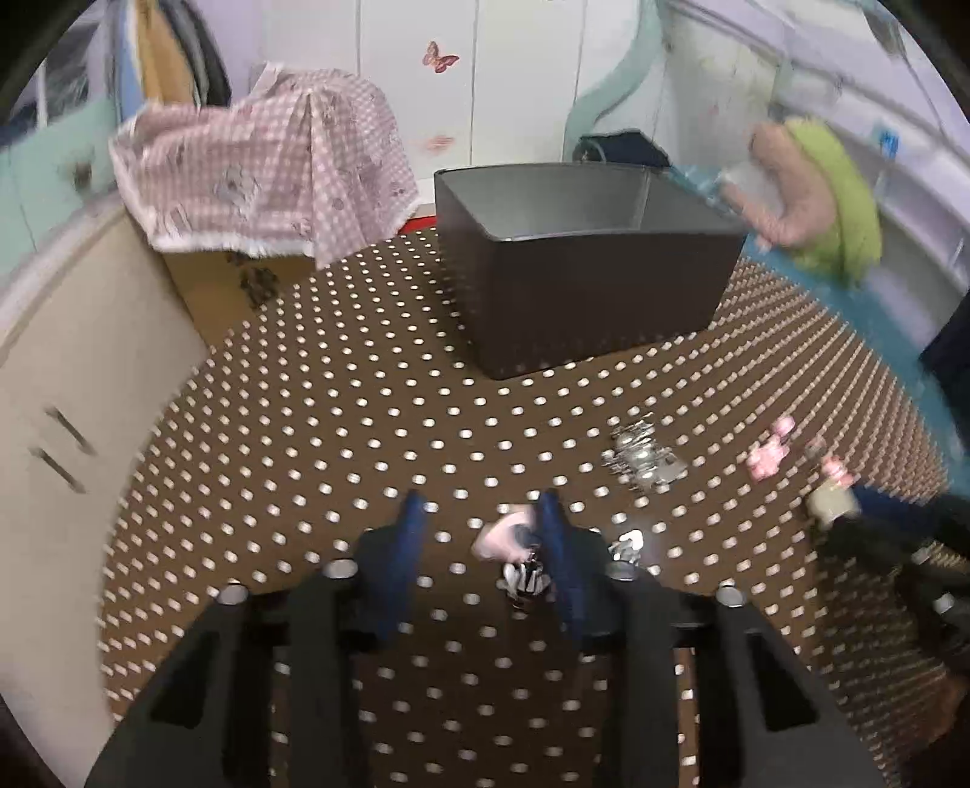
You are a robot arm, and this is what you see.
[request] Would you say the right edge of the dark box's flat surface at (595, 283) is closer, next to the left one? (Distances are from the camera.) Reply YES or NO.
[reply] NO
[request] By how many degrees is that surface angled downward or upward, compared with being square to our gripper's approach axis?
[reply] Downward by 37°.
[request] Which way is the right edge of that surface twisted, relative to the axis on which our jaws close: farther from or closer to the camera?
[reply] Farther from the camera.
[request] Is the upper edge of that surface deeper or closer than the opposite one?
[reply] Closer.
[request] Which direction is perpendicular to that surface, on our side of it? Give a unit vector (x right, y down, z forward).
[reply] (0.31, 0.74, -0.60)
